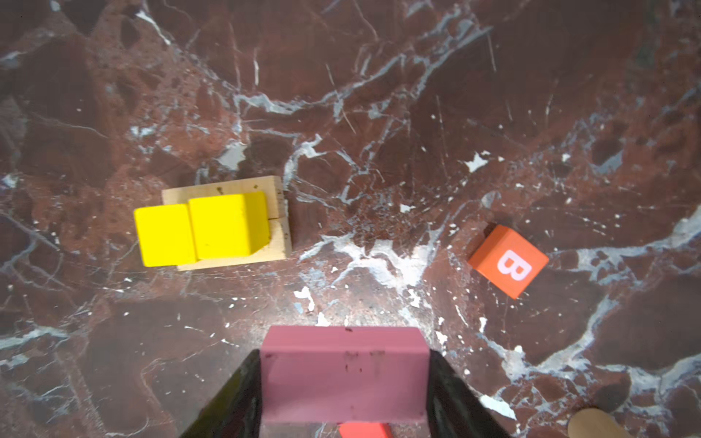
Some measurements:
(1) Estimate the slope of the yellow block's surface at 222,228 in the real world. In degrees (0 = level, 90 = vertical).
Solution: 1°
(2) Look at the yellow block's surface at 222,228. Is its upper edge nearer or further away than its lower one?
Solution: Nearer
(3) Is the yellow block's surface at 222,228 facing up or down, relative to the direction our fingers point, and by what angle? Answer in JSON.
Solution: {"direction": "up", "degrees": 20}
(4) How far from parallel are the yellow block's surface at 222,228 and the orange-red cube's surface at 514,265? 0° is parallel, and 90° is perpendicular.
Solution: 1°
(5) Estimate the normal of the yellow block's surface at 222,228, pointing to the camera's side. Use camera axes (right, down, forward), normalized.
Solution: [-0.04, 0.11, -0.99]
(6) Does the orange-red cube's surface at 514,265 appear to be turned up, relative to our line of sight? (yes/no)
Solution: No
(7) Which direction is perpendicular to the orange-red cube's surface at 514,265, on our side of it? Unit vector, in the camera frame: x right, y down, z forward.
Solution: [-0.05, 0.12, -0.99]
